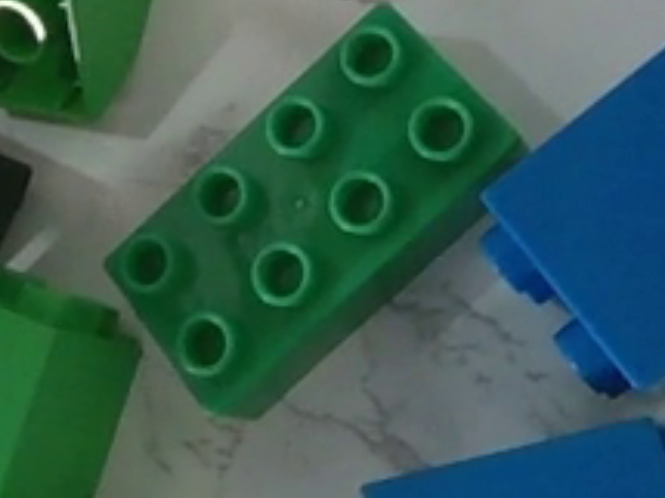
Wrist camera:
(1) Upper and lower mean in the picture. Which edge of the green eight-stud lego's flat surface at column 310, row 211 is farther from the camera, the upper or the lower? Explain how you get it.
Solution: Normal (right, down, forward): (-0.29, -0.12, -0.95)
Result: The upper edge
